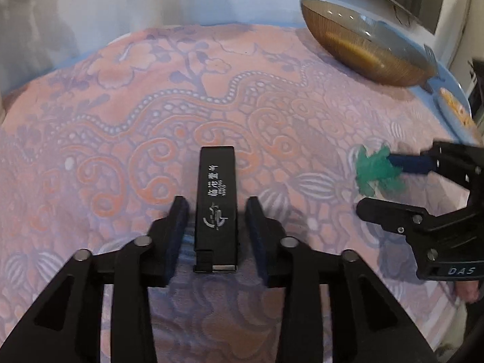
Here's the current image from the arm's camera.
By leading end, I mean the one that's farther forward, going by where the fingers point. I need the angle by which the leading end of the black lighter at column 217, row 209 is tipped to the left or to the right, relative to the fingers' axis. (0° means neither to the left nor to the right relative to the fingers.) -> 1° right
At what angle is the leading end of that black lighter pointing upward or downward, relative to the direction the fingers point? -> 37° up
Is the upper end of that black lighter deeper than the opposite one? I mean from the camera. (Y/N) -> Y
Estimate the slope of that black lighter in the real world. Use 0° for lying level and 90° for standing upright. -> 0°
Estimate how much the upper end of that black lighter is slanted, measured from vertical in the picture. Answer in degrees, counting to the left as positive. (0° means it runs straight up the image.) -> -1
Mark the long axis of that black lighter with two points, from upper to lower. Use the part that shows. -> column 217, row 146 and column 216, row 272
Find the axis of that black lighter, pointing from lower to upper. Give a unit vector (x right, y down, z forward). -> [-0.06, -0.87, 0.48]
